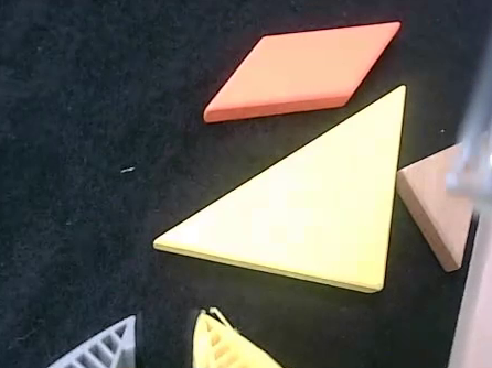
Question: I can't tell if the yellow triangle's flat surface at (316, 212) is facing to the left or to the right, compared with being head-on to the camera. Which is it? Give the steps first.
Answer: Normal (right, down, forward): (0.18, -0.35, -0.92)
Result: right

